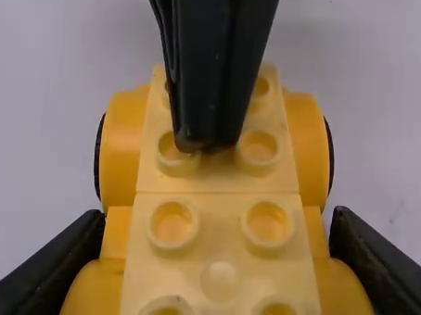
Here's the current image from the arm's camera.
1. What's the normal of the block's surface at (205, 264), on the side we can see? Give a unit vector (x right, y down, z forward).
(0.01, -0.51, -0.86)
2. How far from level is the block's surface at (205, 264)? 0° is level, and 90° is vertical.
1 degree
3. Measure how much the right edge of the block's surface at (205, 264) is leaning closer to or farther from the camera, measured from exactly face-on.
0 degrees
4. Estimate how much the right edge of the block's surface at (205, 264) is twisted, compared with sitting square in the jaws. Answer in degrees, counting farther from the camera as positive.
2
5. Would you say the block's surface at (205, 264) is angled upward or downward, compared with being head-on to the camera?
Up
